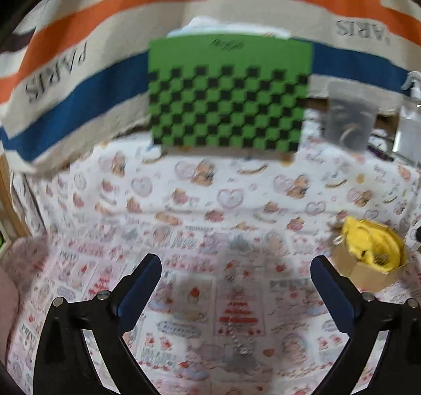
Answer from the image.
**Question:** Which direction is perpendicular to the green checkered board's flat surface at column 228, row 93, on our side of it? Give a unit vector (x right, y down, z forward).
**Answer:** [-0.12, 0.56, -0.82]

